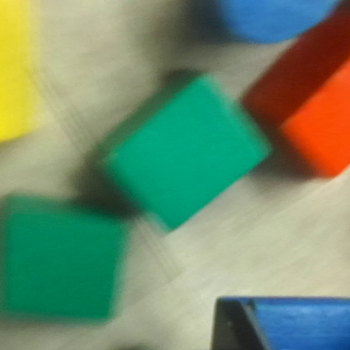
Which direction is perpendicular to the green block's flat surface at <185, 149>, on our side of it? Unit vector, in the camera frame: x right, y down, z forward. x=0.16, y=0.23, z=-0.96
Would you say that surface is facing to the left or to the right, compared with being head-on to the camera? right
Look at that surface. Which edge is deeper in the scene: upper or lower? lower
